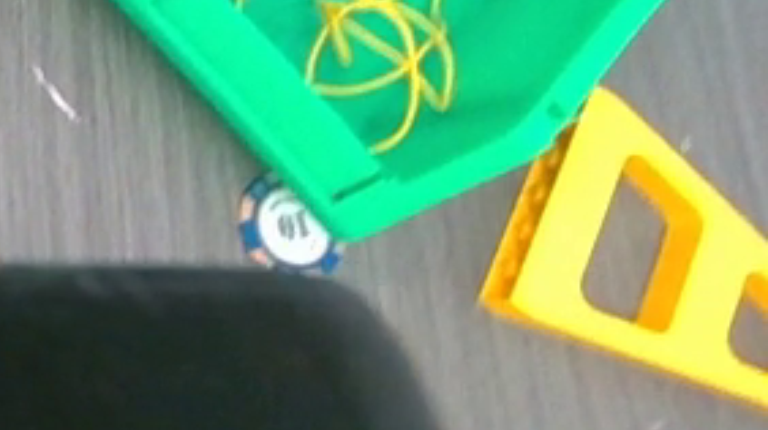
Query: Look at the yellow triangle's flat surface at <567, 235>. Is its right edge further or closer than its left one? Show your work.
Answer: Normal (right, down, forward): [0.62, -0.11, -0.78]
Result: Further
